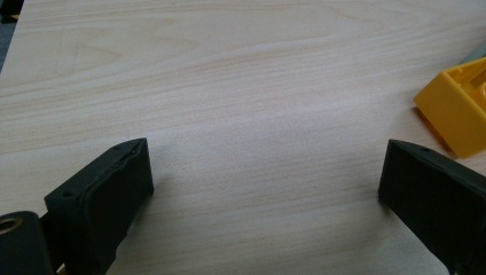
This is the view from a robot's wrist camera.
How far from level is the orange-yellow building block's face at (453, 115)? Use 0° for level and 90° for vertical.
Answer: 87 degrees
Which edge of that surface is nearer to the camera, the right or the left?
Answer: right
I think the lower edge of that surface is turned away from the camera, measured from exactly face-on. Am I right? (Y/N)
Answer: Y
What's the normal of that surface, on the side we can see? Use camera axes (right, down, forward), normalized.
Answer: (-0.94, 0.30, -0.19)
